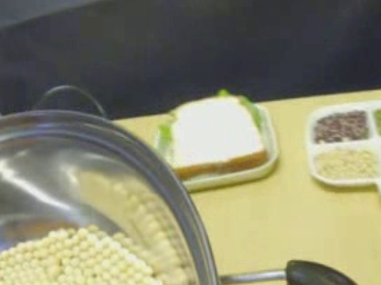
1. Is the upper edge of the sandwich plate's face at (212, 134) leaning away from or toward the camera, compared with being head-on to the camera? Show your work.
Normal (right, down, forward): x=-0.24, y=-0.75, z=-0.61
Result: away from the camera
